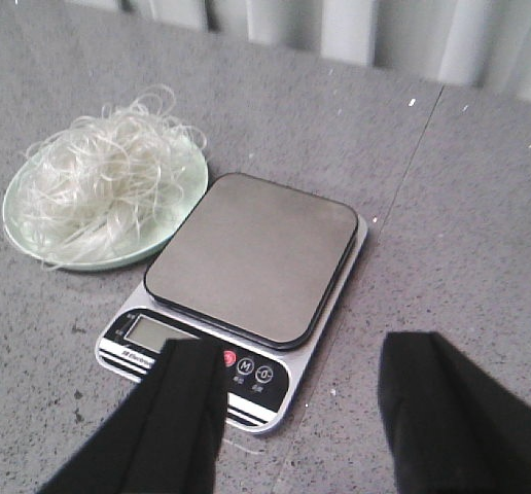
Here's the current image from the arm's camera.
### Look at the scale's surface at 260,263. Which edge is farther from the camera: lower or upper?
The upper edge.

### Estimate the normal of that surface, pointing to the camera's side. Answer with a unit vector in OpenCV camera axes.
x=-0.06, y=-0.60, z=-0.80

